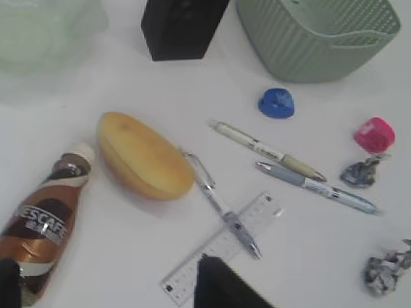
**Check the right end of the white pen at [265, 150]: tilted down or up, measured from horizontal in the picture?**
down

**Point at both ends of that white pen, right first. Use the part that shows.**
[326, 180] and [209, 122]

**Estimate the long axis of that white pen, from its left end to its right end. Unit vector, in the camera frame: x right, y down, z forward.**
x=0.88, y=0.47, z=0.01

